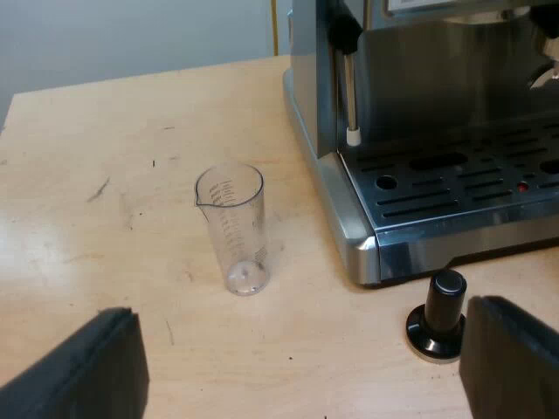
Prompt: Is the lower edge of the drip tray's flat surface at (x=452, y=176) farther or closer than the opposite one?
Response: closer

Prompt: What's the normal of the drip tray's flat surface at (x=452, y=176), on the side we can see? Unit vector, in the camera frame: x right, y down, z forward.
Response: [-0.06, -0.73, -0.68]

